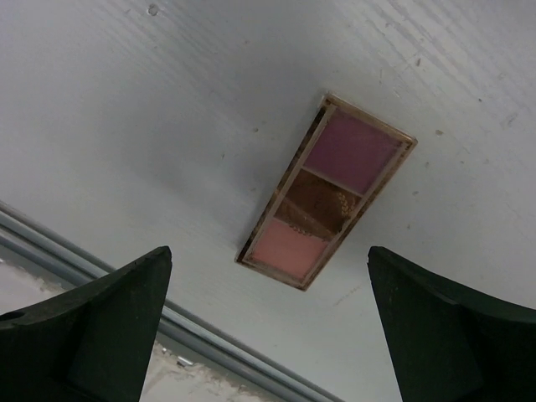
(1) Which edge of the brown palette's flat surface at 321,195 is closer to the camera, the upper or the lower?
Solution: upper
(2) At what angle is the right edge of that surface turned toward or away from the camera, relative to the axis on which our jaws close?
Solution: 6 degrees toward
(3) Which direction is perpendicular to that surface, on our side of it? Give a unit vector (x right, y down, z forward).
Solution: x=-0.10, y=0.49, z=-0.87
